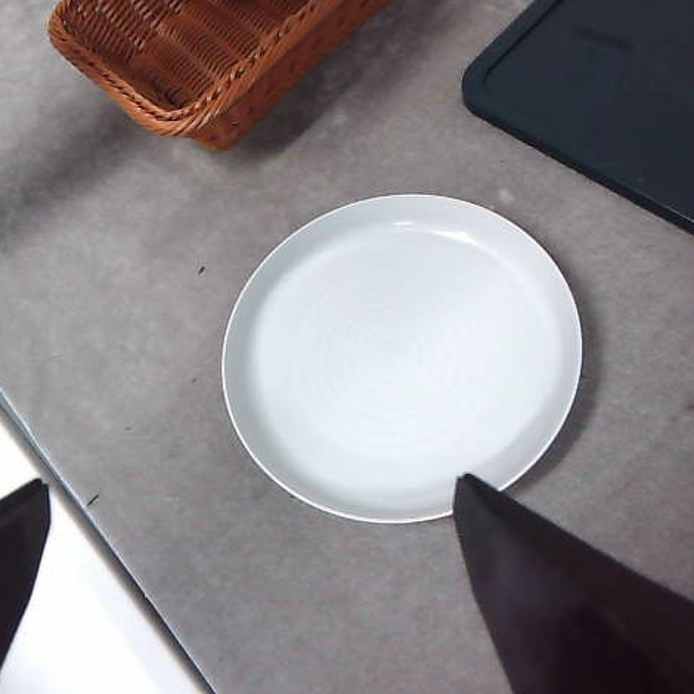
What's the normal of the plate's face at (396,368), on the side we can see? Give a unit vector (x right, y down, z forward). (-0.21, -0.36, -0.91)
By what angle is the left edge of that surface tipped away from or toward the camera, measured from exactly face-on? Away by 8°
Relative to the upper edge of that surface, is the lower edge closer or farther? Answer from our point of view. Closer
